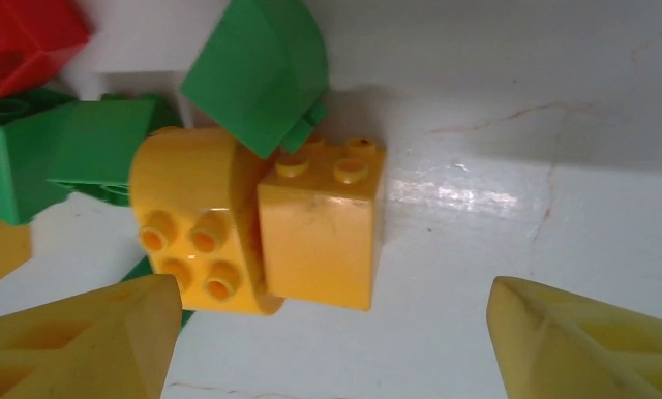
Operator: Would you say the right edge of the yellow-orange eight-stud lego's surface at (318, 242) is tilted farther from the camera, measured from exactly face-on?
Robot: No
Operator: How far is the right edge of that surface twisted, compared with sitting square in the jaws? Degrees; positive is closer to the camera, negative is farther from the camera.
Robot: 13
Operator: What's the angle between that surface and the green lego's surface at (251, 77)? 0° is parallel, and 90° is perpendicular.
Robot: 4°
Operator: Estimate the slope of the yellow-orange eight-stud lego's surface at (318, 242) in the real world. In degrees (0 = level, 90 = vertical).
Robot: 2°
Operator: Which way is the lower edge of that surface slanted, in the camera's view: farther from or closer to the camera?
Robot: Farther
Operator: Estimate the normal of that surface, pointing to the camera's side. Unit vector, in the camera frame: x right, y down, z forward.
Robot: [-0.23, 0.51, -0.82]
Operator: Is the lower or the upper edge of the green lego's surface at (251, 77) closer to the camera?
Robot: Upper
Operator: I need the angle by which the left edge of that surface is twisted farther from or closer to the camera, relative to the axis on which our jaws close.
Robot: 11° farther
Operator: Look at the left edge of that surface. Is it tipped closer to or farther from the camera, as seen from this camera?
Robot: Farther
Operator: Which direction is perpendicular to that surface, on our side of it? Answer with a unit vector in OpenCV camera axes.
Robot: [-0.19, 0.48, -0.86]
